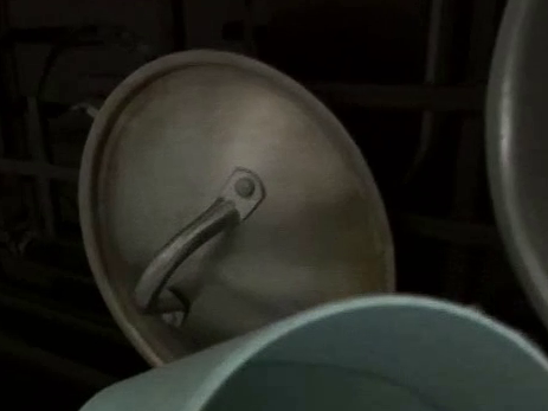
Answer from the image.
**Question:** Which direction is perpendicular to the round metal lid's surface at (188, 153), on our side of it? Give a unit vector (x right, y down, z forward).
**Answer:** (-0.58, 0.26, -0.77)

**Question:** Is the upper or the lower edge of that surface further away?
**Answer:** the lower edge

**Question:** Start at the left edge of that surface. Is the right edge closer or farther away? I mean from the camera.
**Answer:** closer

